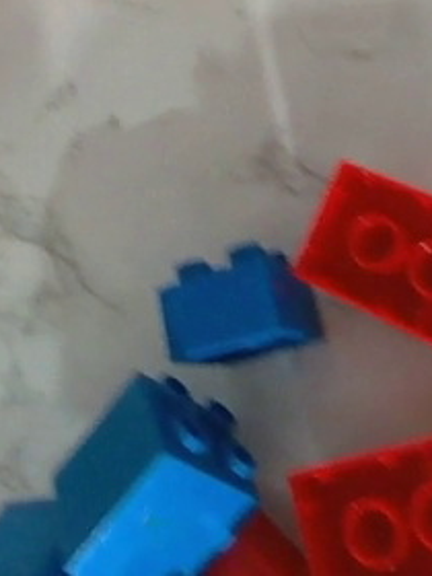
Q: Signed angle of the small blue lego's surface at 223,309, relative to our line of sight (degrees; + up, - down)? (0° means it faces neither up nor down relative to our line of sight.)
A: 5
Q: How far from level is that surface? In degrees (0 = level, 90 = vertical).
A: 1 degree
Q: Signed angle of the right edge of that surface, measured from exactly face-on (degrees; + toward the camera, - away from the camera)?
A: 26
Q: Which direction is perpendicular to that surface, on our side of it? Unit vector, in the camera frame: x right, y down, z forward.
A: (-0.45, -0.10, -0.89)
